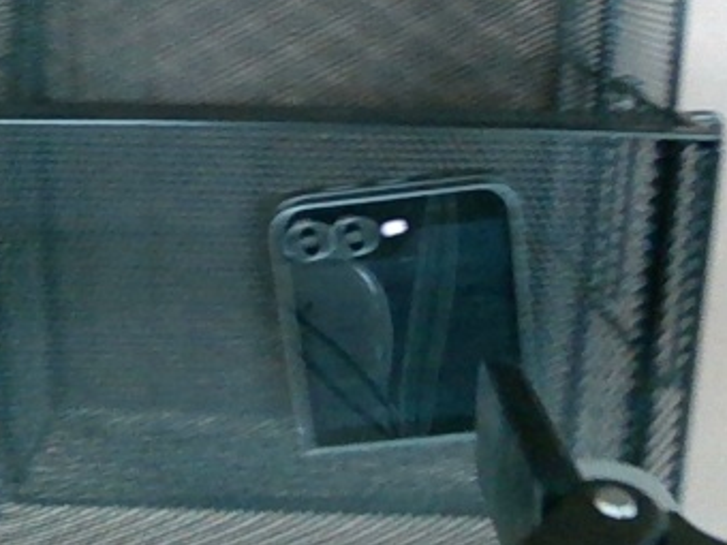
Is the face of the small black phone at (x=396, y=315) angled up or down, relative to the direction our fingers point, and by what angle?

3° down

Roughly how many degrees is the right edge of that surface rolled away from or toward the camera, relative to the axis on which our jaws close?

4° toward

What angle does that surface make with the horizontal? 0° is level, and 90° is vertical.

3°

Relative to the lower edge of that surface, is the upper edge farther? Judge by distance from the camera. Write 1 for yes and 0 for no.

0

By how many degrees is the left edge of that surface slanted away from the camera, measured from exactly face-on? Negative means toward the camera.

-3

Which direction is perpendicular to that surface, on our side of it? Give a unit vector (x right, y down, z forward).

(0.01, 0.38, -0.93)

